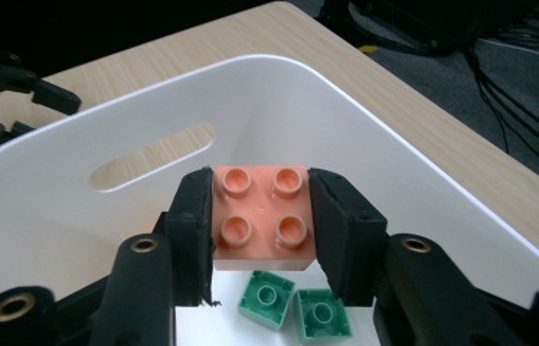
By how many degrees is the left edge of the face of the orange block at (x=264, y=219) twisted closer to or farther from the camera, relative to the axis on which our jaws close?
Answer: Farther by 2°
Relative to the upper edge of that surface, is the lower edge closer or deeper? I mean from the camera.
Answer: Closer
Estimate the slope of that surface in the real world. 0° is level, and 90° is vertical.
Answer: 10°
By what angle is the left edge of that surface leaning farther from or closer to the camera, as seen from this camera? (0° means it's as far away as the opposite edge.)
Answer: Closer by 4°
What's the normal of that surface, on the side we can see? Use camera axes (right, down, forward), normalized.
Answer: [0.08, -0.43, -0.90]
